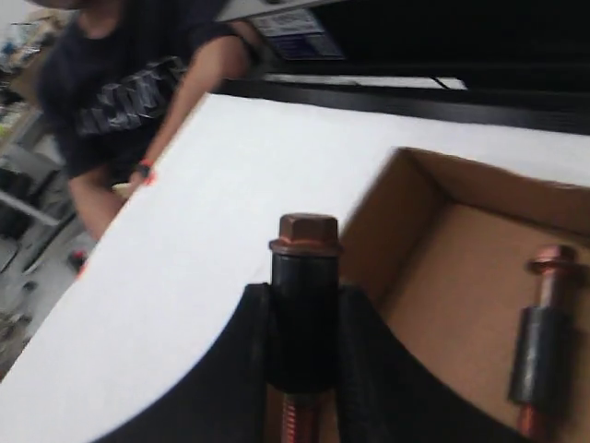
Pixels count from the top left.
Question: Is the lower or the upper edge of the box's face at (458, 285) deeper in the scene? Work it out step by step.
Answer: Normal (right, down, forward): (-0.66, -0.52, -0.54)
Result: Upper.

